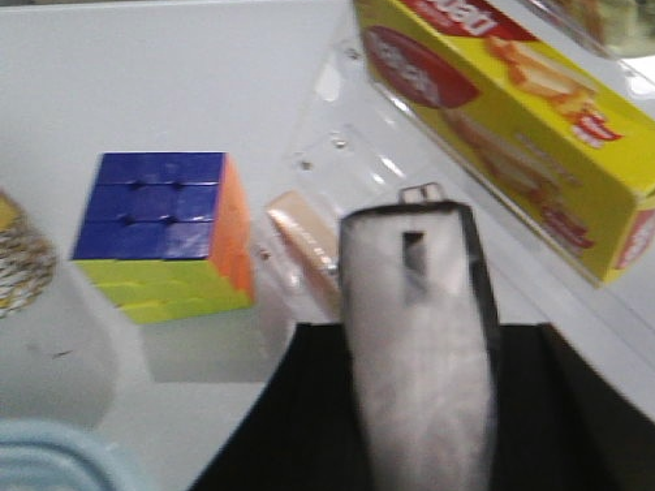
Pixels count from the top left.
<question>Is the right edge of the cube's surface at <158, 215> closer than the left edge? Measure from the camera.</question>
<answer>yep</answer>
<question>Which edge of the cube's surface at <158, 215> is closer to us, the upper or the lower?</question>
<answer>the lower edge</answer>
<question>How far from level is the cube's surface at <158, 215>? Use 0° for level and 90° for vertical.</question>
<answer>1°</answer>
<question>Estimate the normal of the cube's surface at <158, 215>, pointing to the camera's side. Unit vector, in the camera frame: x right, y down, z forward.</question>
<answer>x=-0.13, y=-0.49, z=-0.86</answer>
